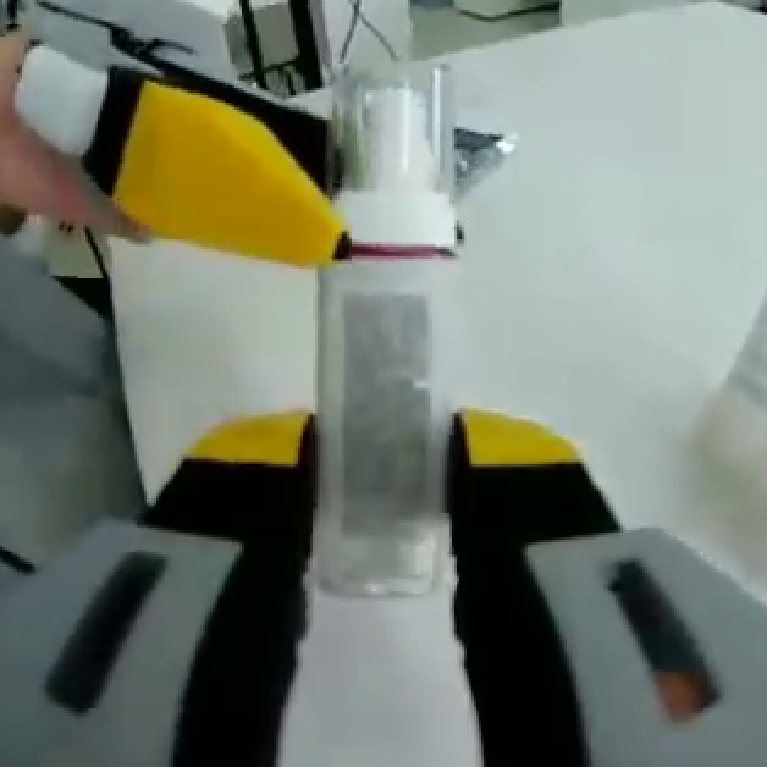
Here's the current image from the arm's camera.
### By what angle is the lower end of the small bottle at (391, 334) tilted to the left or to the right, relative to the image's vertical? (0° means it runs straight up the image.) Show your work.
Ends: lower (372, 596); upper (405, 67)
Result: 4 deg left.

